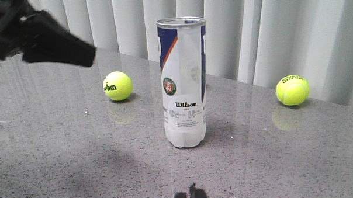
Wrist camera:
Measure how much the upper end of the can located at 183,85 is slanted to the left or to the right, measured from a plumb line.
0°.
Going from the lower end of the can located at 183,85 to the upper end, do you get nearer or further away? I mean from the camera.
Nearer.
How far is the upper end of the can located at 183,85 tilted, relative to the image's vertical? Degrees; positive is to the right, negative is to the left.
-2
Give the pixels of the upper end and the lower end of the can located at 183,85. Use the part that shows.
181,17 and 186,147
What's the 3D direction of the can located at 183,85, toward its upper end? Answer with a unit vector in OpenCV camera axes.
[-0.04, -0.90, -0.44]
